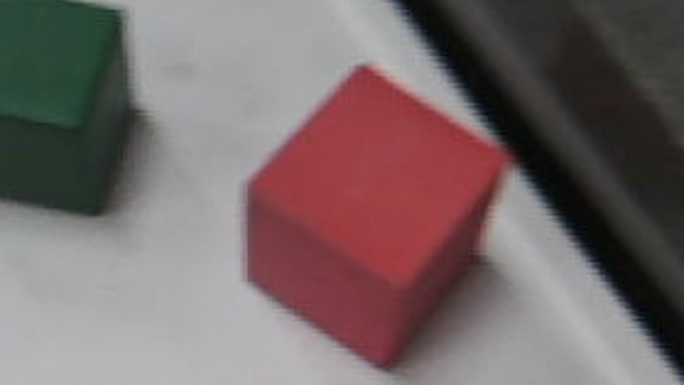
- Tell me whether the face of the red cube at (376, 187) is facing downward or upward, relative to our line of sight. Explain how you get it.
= Normal (right, down, forward): [0.08, -0.51, -0.86]
Result: Up
